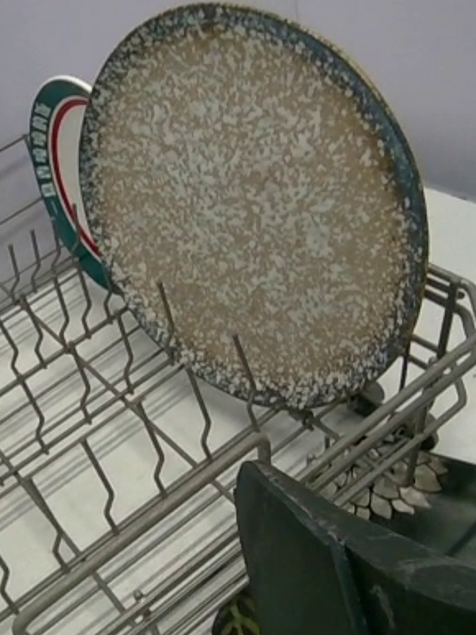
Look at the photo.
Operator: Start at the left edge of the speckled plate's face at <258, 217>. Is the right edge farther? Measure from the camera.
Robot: no
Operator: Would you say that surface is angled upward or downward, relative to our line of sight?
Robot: downward
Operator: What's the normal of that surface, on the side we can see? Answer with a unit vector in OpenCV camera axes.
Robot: x=-0.59, y=0.45, z=-0.67
